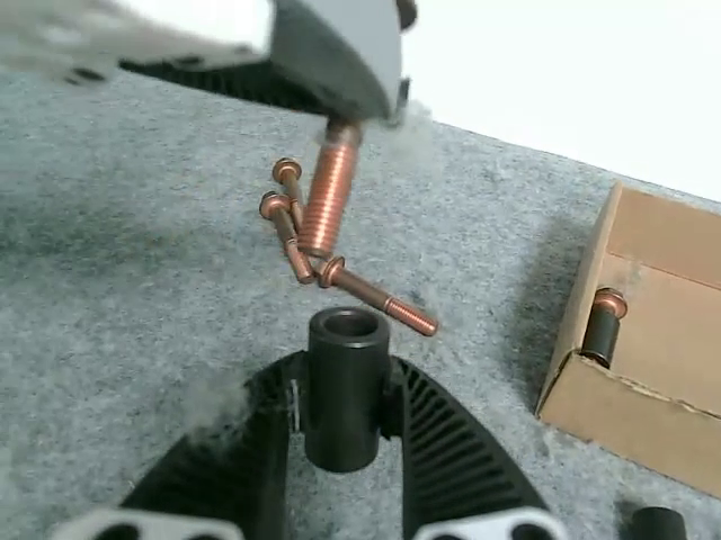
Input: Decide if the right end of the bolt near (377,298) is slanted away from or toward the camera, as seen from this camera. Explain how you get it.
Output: Ends: right (436,331); left (319,265)
Axis, left to right (right, down, forward): [0.82, 0.45, -0.35]
Result: toward
